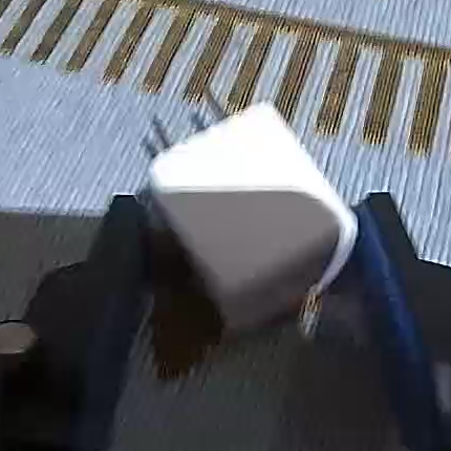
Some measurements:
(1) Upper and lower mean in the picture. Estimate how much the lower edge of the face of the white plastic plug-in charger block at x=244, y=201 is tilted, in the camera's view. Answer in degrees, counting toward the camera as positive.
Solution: 17
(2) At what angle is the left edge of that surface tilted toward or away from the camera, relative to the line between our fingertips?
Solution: 6° away.
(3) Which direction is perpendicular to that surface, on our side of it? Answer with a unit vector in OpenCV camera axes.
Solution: (-0.12, -0.26, -0.96)
